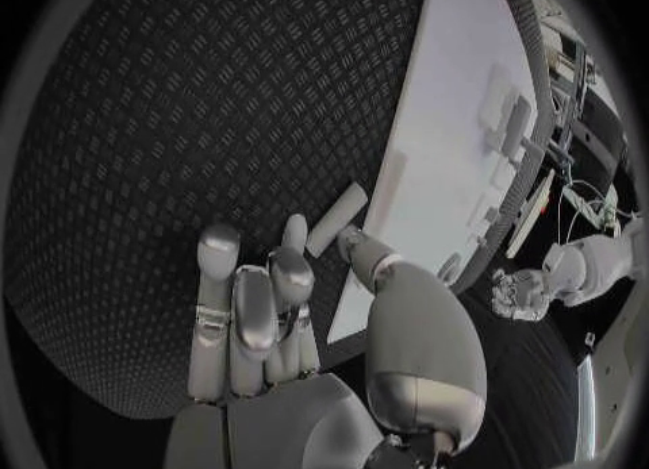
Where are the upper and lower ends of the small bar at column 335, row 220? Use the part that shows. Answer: column 363, row 189 and column 307, row 250
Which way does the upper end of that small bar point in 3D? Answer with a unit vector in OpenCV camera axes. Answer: [0.74, -0.65, -0.19]
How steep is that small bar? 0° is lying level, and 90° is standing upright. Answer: 3°
